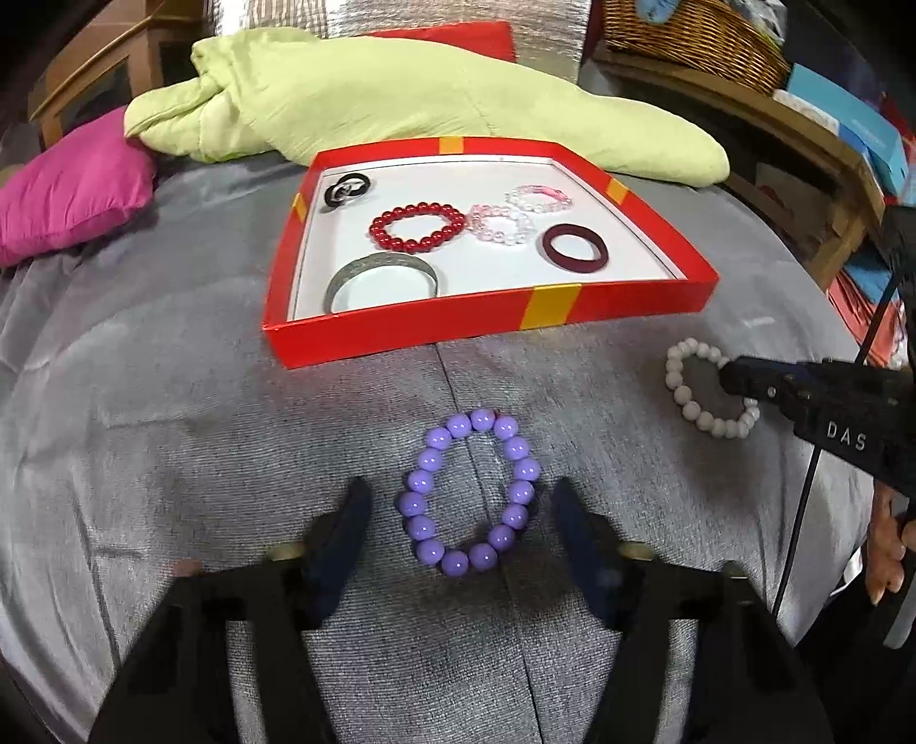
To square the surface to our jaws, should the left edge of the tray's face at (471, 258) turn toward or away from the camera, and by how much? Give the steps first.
Normal (right, down, forward): x=0.02, y=-0.60, z=-0.80
Line between the fingertips: x=1.00, y=0.01, z=0.01
Result: 0°

